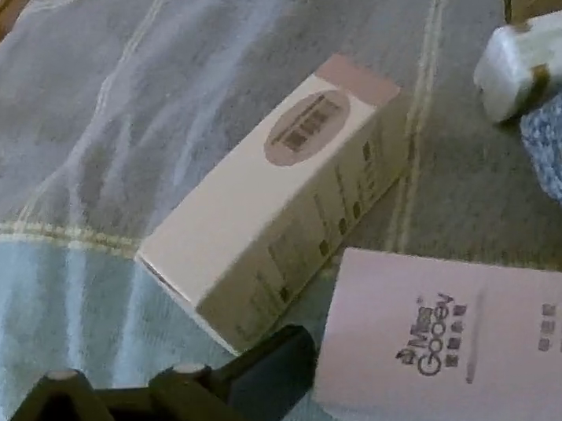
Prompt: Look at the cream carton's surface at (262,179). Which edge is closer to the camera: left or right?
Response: the right edge

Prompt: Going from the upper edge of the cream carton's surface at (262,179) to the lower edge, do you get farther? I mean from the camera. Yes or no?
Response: no

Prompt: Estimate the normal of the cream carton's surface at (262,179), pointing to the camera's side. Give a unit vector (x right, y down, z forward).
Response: (-0.26, -0.52, -0.82)

